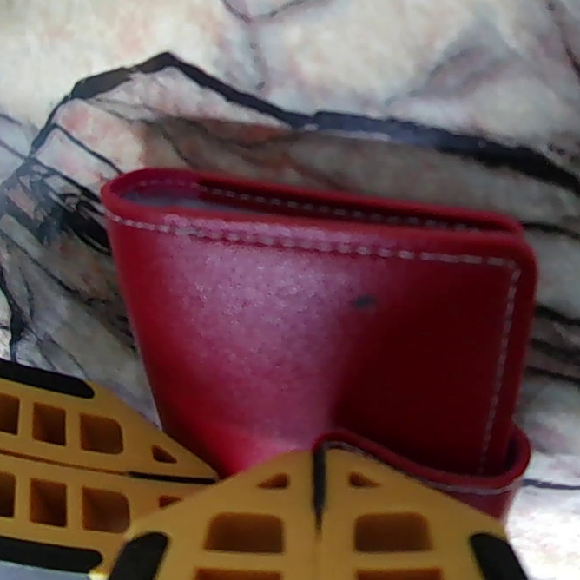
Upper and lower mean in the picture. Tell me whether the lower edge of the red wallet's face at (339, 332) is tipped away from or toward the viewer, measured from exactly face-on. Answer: away from the viewer
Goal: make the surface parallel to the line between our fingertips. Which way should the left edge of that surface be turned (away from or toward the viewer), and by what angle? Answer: turn it 17° toward the viewer
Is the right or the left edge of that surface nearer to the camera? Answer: the right edge
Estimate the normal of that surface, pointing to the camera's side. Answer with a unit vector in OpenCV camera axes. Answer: x=-0.35, y=0.52, z=-0.78
